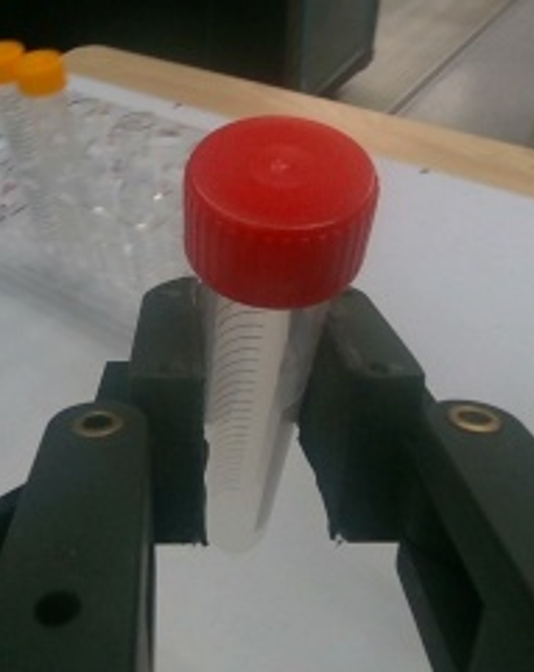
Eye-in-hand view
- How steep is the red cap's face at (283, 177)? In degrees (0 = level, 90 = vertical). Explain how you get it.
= Normal (right, down, forward): x=0.10, y=-0.56, z=-0.82
Up: x=0.03, y=-0.69, z=-0.72
Result: 11 degrees
